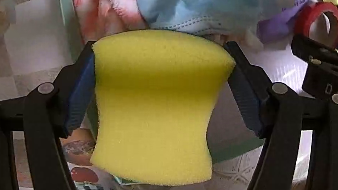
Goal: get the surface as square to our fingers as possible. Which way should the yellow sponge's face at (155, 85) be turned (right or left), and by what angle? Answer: turn it right by 3 degrees
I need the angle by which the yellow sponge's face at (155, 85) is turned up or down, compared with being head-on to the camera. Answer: down by 11 degrees
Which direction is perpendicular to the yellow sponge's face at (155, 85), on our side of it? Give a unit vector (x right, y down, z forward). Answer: [0.01, 0.24, -0.97]
